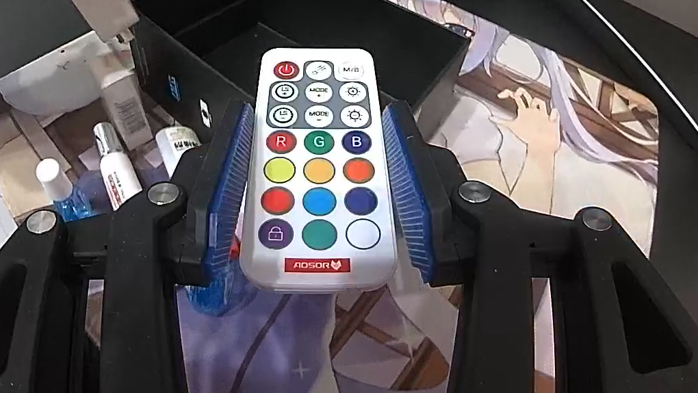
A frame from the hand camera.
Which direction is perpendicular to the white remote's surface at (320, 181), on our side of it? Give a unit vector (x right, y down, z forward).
x=0.07, y=-0.42, z=-0.90
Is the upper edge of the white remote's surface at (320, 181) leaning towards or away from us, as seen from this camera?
Away from us
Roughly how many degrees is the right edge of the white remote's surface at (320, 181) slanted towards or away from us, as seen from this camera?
Away from us by 1°
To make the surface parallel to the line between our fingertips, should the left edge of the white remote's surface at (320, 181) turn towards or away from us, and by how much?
0°
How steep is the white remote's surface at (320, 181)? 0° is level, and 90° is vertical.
7°
